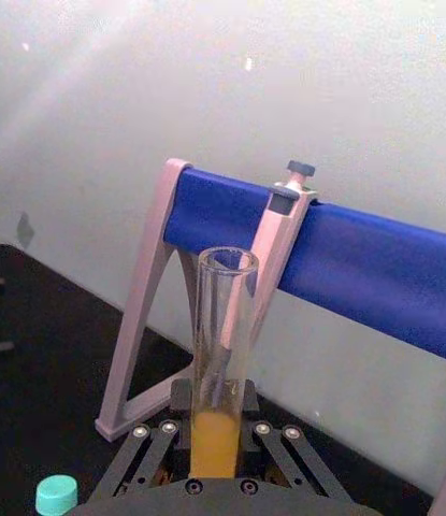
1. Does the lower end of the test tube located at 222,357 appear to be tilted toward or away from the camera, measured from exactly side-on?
Away.
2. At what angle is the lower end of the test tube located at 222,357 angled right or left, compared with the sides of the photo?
6° left.
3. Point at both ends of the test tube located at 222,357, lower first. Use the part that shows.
210,479 and 233,247
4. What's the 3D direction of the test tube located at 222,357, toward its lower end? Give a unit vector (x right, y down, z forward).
x=-0.08, y=0.92, z=0.38
